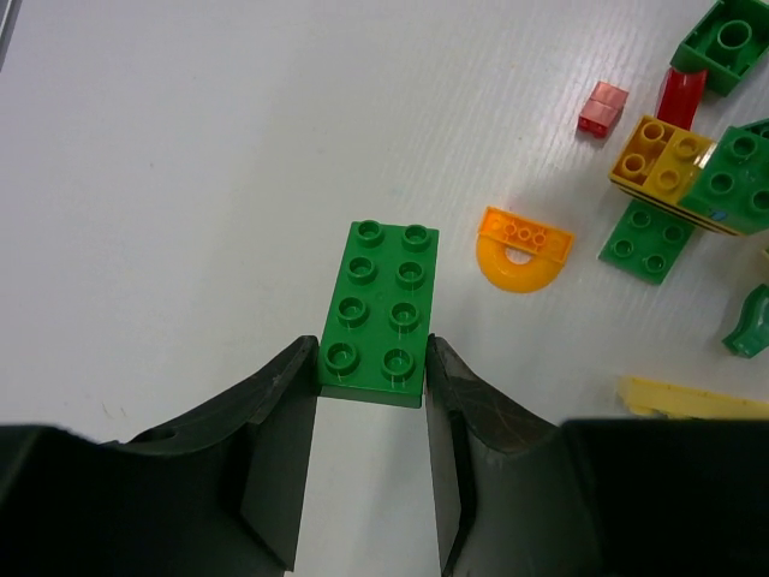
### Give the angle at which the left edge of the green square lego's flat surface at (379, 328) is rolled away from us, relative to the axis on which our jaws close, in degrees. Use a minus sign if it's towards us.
-1

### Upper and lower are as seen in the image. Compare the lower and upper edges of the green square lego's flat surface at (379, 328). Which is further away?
The upper edge

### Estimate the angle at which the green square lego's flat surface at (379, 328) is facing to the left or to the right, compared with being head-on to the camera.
To the left by 1 deg

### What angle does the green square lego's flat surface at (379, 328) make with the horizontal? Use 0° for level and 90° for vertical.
37 deg

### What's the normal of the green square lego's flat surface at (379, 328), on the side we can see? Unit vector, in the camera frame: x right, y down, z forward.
[0.00, -0.59, -0.81]

